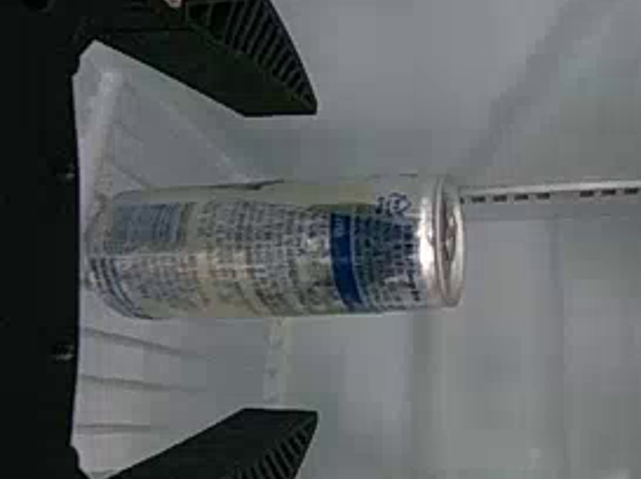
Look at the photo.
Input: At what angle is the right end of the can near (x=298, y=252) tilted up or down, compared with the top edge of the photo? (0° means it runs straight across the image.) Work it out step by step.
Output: Ends: right (x=464, y=244); left (x=86, y=261)
Result: Up by 3°.
